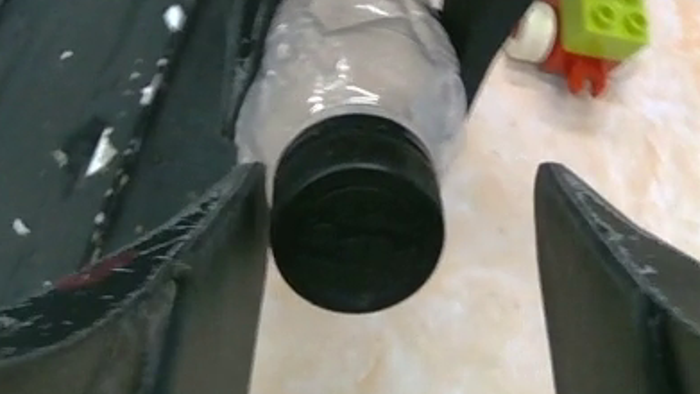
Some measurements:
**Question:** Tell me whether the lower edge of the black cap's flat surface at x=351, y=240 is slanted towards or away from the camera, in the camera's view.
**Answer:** away from the camera

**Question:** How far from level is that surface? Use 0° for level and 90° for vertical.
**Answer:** 48°

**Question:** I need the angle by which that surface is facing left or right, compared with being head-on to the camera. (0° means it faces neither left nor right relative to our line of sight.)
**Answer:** 4° right

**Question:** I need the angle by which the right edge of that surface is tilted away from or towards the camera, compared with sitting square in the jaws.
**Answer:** 8° away from the camera

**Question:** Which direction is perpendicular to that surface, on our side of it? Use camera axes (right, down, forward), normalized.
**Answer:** x=0.06, y=0.50, z=-0.86

